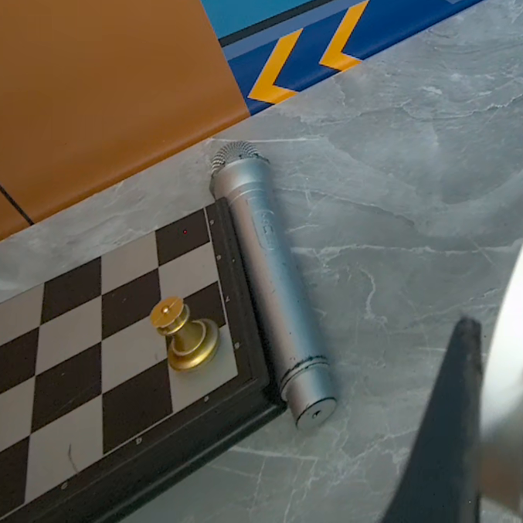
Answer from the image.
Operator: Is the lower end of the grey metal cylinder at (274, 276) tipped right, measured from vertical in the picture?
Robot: yes
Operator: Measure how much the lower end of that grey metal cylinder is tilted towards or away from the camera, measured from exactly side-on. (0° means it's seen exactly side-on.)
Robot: towards by 37 deg
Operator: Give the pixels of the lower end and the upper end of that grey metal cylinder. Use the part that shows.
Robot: (317, 424) and (234, 142)
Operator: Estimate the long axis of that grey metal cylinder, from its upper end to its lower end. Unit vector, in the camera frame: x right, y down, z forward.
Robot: x=0.27, y=0.75, z=-0.60
